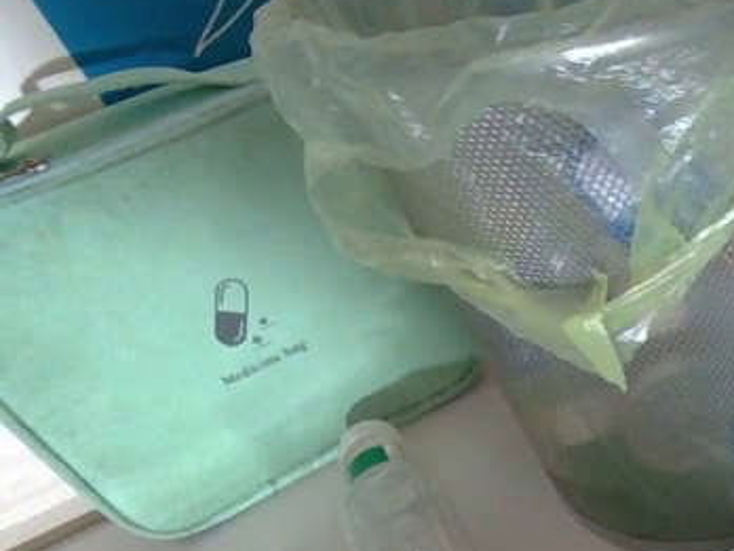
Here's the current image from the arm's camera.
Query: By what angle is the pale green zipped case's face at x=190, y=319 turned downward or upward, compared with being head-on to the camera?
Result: 24 degrees down.
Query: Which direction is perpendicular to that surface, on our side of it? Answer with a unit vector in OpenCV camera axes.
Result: (0.25, 0.36, -0.90)
